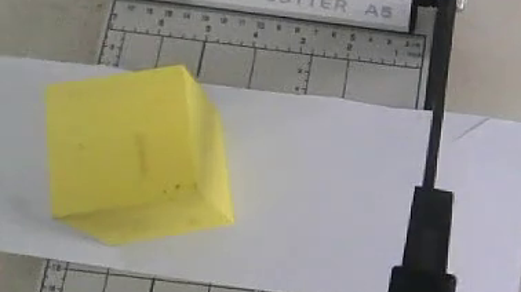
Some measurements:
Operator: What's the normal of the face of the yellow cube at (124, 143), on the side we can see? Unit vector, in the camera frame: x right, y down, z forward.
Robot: (-0.20, -0.34, -0.92)
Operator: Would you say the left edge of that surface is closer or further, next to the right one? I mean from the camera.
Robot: Further
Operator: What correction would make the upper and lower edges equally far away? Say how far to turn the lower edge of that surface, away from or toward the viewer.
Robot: Turn it away from the viewer by 21°
